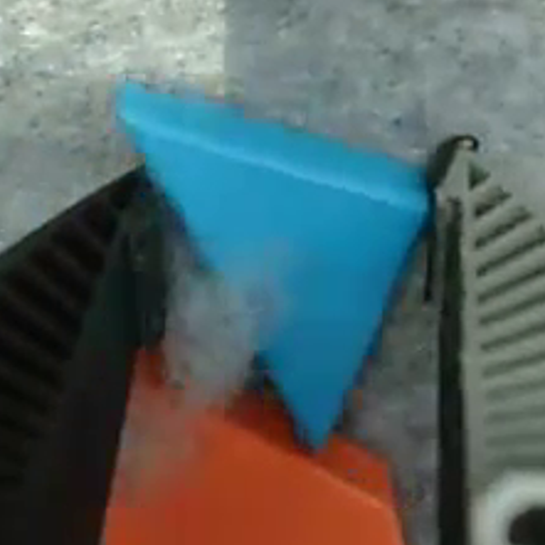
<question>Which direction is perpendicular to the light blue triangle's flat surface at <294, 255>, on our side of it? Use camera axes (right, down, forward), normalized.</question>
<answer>[-0.10, 0.54, -0.84]</answer>
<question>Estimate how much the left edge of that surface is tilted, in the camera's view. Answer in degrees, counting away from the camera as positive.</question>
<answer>5</answer>
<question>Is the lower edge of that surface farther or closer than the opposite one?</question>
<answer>farther</answer>
